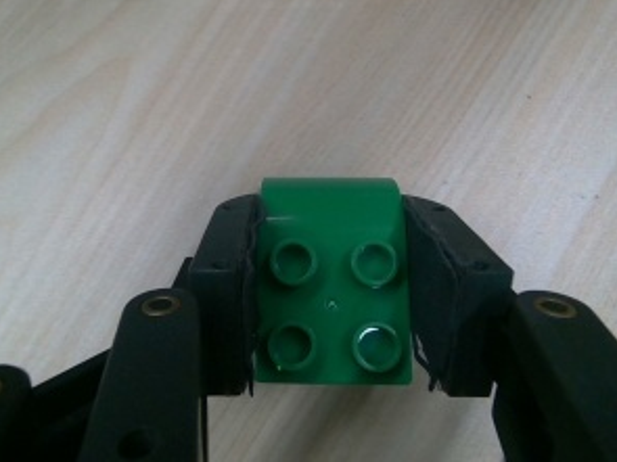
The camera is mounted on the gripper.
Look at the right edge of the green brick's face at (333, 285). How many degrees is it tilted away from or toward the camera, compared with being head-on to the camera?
Away from the camera by 4°
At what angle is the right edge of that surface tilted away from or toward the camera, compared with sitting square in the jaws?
Toward the camera by 2°
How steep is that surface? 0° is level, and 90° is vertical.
3°
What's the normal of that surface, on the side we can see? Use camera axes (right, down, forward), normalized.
[0.01, -0.22, -0.98]
